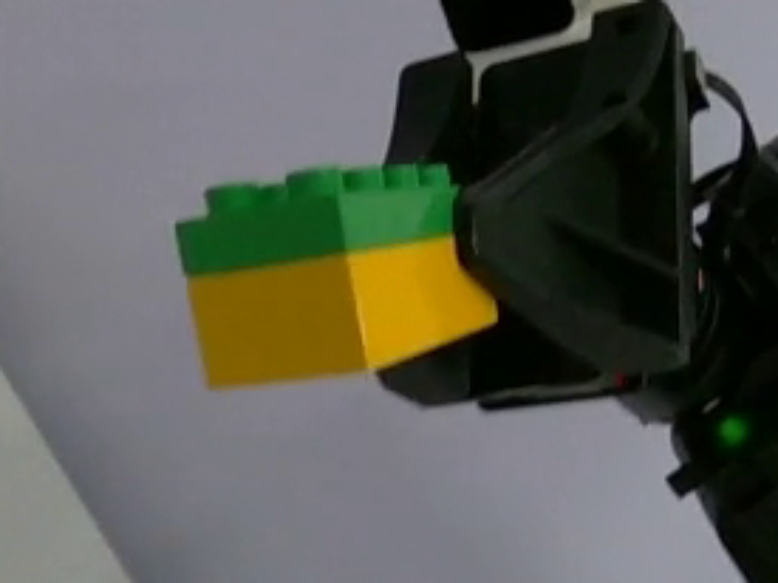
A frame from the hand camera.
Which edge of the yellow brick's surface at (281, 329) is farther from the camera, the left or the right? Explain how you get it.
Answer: Normal (right, down, forward): x=-0.29, y=0.10, z=-0.95
Result: the left edge
